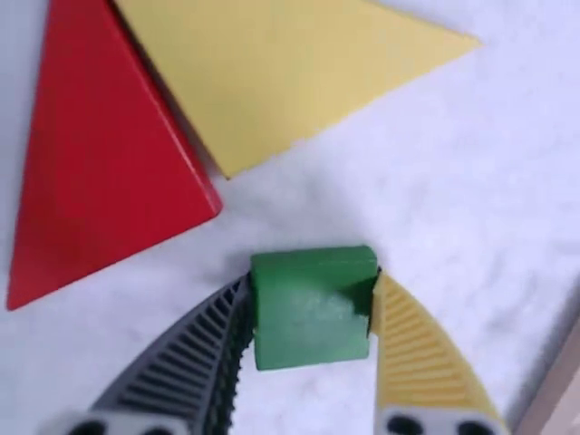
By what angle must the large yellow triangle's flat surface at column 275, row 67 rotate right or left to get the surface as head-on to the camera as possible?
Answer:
0°
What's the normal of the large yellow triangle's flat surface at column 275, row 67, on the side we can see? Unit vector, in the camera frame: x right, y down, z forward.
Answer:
x=0.03, y=0.34, z=-0.94
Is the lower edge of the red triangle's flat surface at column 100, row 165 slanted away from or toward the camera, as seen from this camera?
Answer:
away
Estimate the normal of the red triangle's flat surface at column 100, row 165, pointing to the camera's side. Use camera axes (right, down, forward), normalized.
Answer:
x=0.00, y=0.35, z=-0.94
